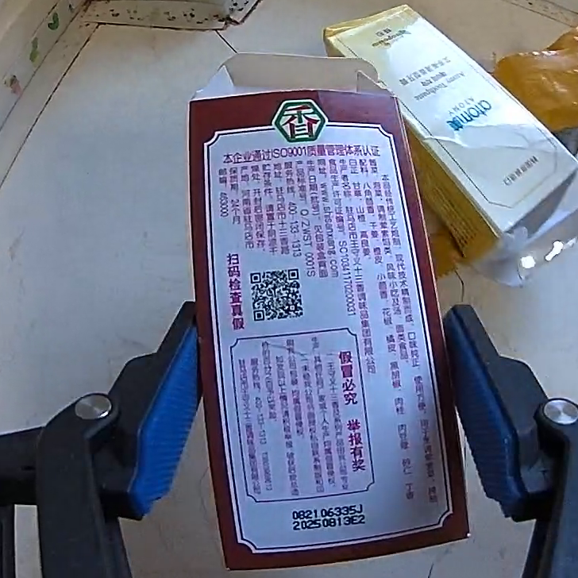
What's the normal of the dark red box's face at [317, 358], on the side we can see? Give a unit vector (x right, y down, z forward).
(0.01, -0.19, -0.98)

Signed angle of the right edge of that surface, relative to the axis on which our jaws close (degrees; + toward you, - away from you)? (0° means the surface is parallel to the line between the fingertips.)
-3

